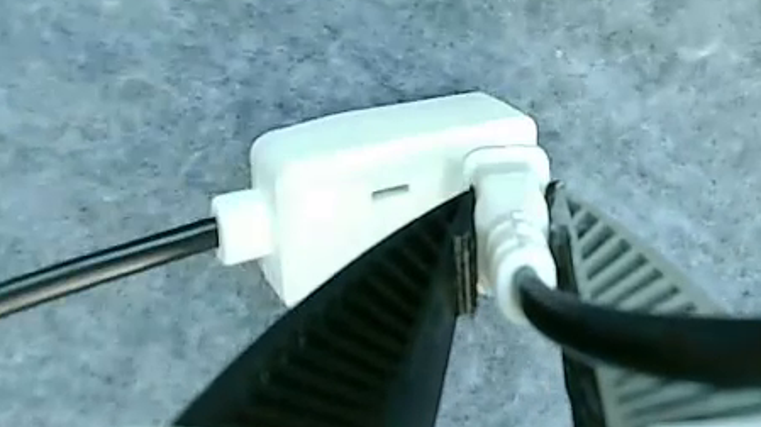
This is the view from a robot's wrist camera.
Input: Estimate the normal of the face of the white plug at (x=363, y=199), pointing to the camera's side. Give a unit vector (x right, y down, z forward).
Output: x=0.10, y=0.36, z=-0.93
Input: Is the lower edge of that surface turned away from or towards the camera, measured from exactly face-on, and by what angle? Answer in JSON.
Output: {"direction": "away", "degrees": 20}
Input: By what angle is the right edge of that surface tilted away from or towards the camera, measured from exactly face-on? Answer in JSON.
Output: {"direction": "away", "degrees": 5}
